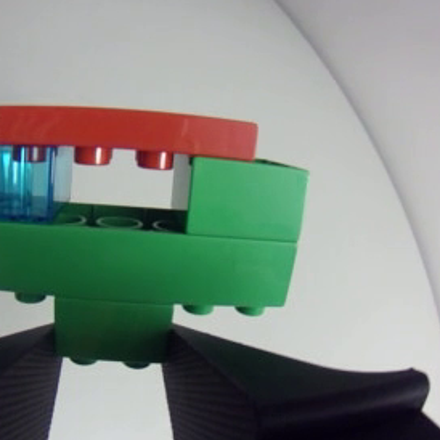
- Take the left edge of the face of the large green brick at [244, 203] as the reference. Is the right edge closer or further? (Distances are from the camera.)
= further
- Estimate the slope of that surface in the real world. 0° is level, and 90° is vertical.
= 45 degrees
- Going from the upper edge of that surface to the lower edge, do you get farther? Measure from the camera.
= yes
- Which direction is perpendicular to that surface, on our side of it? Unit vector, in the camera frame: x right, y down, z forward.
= x=0.23, y=0.28, z=-0.93
